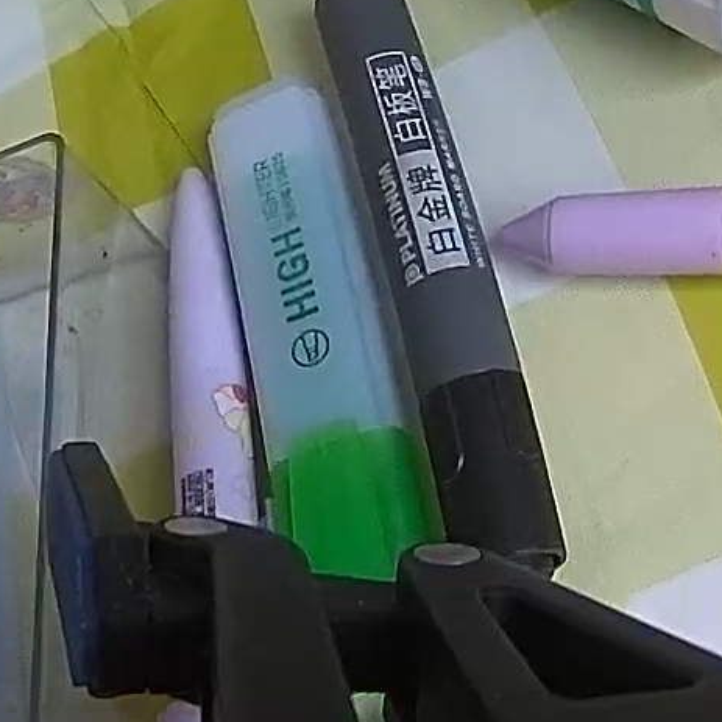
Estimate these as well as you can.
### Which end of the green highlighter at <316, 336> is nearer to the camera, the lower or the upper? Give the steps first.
Ends: upper <260, 88>; lower <361, 585>
Axis, lower to upper (right, down, forward): x=-0.20, y=-0.86, z=0.47
Result: lower

